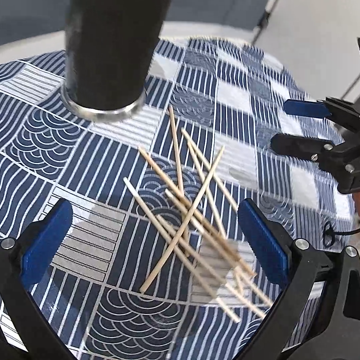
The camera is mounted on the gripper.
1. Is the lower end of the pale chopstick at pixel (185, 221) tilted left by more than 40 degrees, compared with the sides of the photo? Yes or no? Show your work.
Ends: lower (141, 292); upper (223, 147)
Result: No
